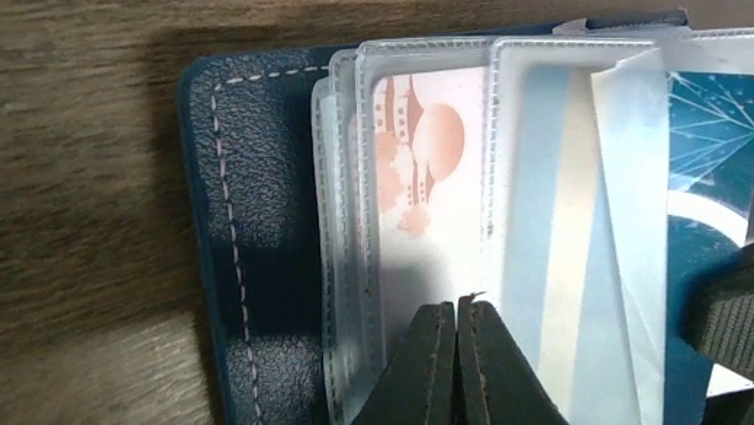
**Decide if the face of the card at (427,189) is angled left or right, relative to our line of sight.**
right

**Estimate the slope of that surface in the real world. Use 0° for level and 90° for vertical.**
7 degrees

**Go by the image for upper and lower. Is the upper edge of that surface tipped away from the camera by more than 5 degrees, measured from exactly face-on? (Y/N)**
N

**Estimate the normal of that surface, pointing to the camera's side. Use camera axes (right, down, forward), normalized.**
(0.54, 0.21, -0.81)

